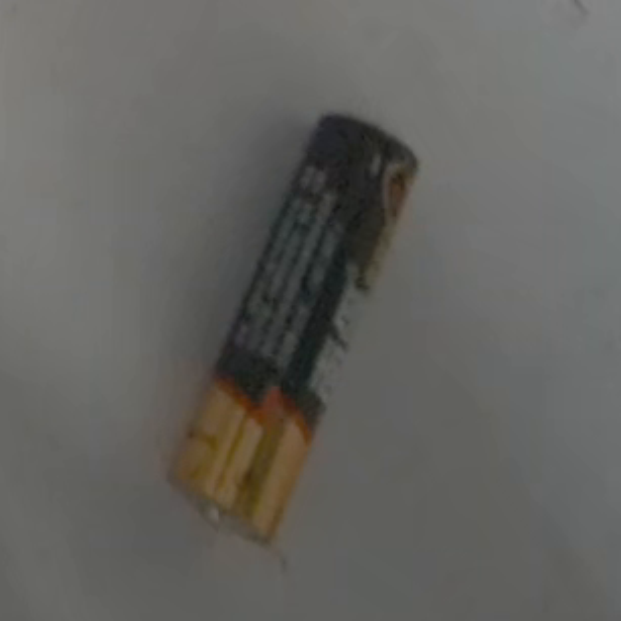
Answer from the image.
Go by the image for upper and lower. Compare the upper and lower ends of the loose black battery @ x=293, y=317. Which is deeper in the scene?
The upper end

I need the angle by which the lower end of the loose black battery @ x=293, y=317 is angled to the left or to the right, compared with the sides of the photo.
To the left by 22 deg

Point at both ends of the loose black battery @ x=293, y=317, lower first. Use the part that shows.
x=211, y=517 and x=371, y=124

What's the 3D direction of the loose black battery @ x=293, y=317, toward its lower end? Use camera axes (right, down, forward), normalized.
(-0.43, 0.87, -0.24)

